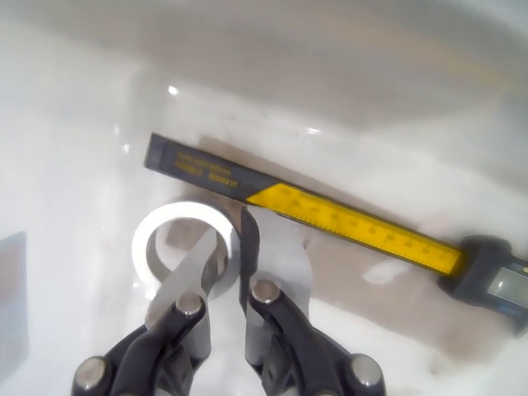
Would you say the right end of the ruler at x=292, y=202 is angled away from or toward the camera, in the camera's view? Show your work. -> Ends: right x=459, y=265; left x=147, y=148
Axis, left to right (right, down, forward): [0.93, 0.35, 0.11]
Result: away
